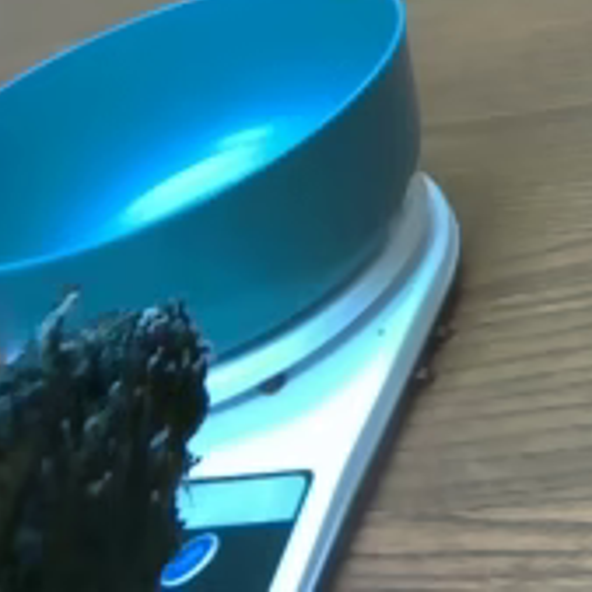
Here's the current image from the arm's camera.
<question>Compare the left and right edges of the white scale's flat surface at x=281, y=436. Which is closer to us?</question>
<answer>The right edge.</answer>
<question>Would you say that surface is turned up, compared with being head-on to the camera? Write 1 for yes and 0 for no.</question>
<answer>1</answer>
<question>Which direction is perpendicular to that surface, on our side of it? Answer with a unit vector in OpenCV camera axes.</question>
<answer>[-0.38, -0.71, -0.60]</answer>
